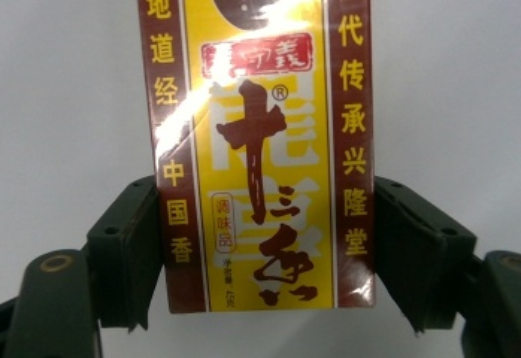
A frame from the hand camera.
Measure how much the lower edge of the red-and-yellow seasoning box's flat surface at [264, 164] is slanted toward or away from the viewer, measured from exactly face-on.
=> 6 deg away from the viewer
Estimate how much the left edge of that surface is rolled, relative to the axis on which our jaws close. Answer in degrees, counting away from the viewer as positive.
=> 5
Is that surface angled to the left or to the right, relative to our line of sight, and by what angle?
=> 1 deg to the right
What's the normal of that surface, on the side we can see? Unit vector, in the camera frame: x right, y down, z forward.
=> x=0.01, y=0.15, z=-0.99
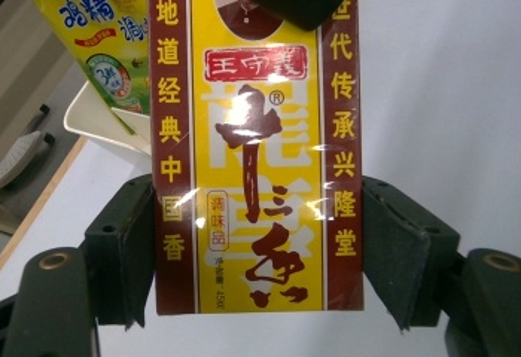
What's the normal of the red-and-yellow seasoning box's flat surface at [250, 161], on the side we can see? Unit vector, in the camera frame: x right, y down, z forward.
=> x=0.08, y=0.03, z=-1.00
